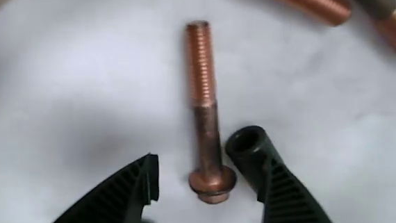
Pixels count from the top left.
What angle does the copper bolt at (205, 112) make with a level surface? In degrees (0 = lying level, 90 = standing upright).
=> 5 degrees.
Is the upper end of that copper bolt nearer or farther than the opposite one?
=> Nearer.
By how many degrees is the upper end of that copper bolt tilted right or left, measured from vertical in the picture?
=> 6 degrees left.
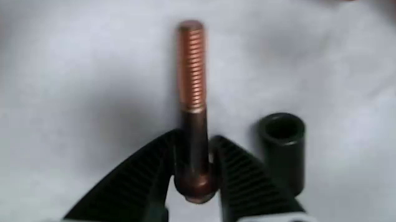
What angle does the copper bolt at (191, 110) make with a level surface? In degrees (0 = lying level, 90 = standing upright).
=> 6 degrees.
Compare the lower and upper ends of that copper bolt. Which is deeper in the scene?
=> Lower.
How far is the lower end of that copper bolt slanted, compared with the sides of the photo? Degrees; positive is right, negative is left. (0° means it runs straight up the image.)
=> 1
